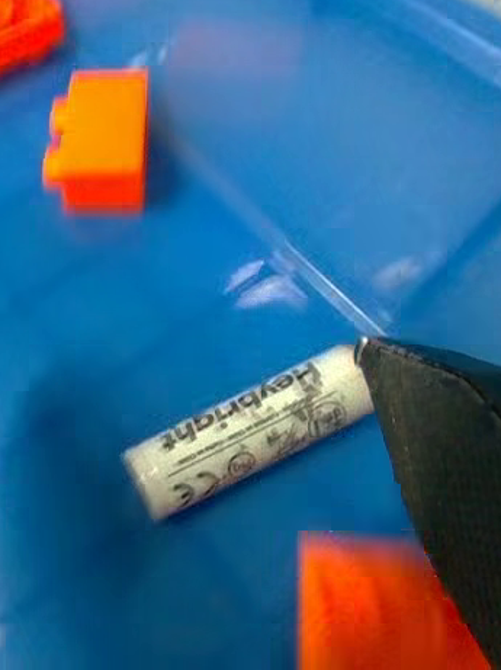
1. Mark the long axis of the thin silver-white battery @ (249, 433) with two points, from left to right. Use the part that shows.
(138, 489) and (369, 372)
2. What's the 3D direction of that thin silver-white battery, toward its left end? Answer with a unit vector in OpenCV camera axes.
x=-0.82, y=0.41, z=-0.39
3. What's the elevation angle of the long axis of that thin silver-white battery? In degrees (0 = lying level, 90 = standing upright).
2°
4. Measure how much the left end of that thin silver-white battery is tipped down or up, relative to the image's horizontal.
down by 27°
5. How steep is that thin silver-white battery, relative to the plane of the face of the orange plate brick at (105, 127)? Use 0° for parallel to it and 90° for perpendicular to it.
1°
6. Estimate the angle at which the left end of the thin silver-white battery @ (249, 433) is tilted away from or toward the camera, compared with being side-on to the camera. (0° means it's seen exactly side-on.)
toward the camera by 19°
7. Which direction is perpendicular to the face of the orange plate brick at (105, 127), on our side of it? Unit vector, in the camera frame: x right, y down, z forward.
x=0.21, y=-0.38, z=-0.90
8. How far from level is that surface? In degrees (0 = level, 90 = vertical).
4°
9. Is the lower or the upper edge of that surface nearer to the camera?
the lower edge
